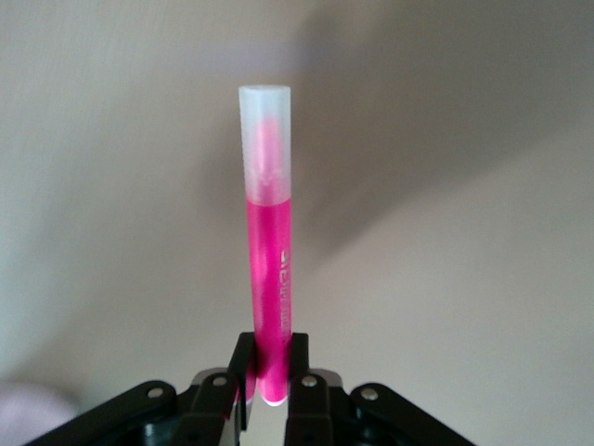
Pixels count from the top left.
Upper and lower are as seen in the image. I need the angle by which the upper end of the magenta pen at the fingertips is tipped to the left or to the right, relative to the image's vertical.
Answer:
Left by 1°.
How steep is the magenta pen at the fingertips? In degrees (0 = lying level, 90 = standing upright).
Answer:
16°.
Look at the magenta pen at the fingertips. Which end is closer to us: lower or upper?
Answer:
Upper.
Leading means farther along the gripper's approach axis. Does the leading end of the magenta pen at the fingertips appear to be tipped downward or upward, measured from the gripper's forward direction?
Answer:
Down.
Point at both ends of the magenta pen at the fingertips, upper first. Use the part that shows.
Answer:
[267, 85] and [273, 404]
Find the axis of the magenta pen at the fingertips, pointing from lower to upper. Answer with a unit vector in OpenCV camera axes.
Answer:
[0.01, -0.92, -0.39]
